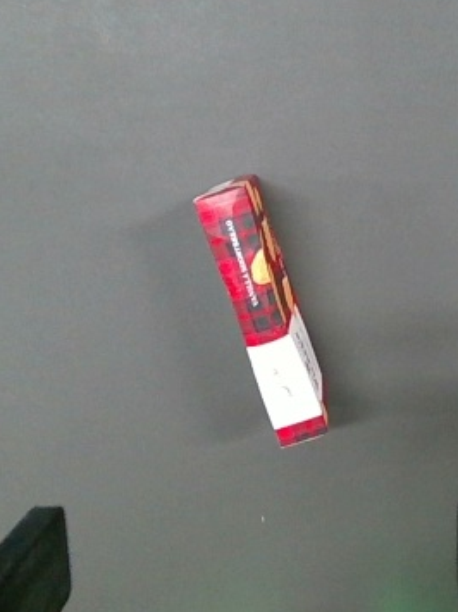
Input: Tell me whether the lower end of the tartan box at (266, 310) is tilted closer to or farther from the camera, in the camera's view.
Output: Farther.
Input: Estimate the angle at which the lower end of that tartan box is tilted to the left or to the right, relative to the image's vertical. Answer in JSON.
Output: {"direction": "right", "degrees": 18}
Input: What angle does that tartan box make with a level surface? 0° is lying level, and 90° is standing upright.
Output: 1 degree.
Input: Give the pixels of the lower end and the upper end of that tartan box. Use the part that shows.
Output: (308, 439) and (225, 181)
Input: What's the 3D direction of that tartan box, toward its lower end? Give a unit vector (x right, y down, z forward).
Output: x=0.31, y=0.92, z=0.24
